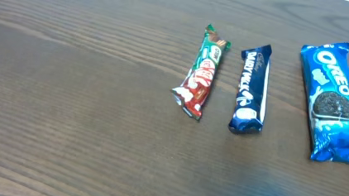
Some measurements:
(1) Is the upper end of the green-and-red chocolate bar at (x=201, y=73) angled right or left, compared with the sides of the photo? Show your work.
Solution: Ends: upper (x=222, y=30); lower (x=182, y=114)
Result: Right
